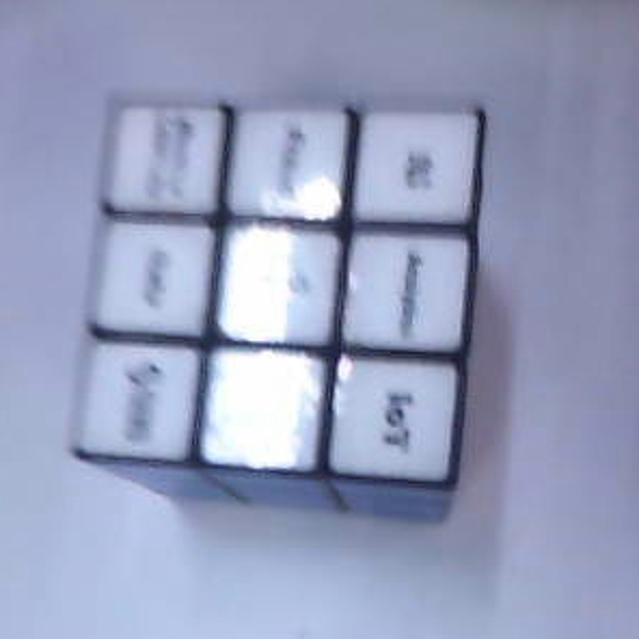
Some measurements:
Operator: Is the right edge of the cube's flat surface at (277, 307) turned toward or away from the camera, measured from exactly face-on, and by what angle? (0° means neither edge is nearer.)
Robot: Toward by 7 degrees.
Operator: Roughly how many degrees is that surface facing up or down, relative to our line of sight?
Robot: Up by 20 degrees.
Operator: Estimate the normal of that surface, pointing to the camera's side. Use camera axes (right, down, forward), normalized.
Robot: x=-0.08, y=-0.33, z=-0.94
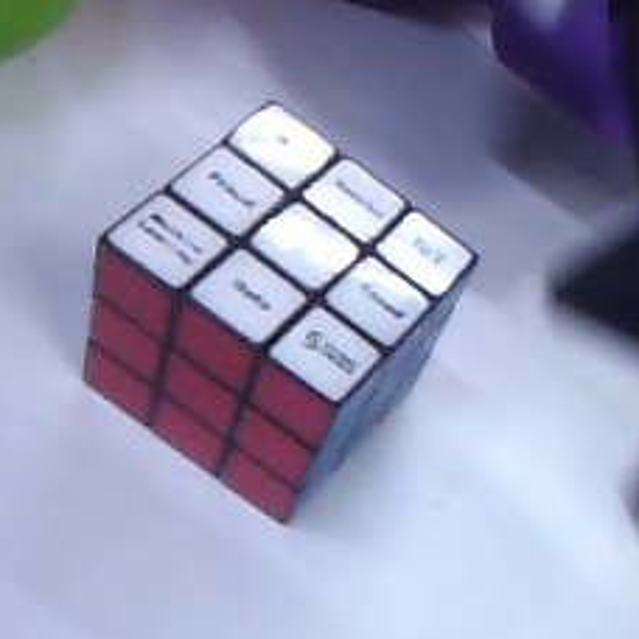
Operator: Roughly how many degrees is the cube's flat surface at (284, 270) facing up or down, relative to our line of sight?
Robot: Up by 37 degrees.
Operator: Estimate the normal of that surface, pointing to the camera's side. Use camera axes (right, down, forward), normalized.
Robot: x=0.20, y=-0.57, z=-0.80
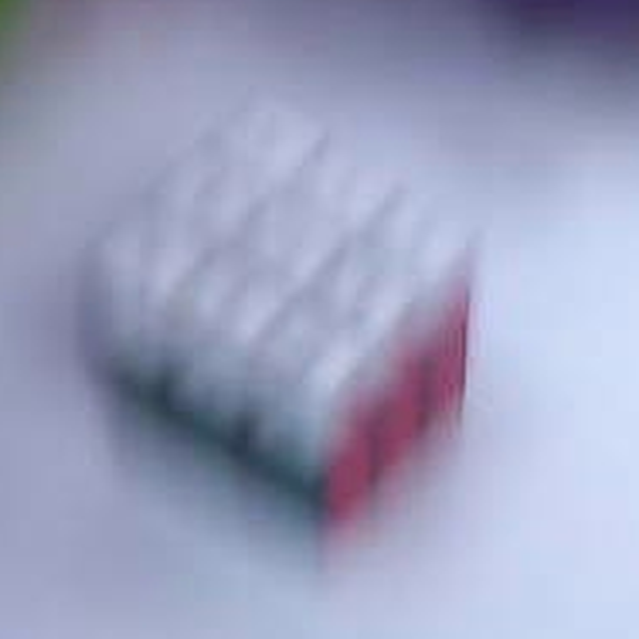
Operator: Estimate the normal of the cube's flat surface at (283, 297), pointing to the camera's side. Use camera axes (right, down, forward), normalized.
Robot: x=-0.02, y=-0.61, z=-0.80
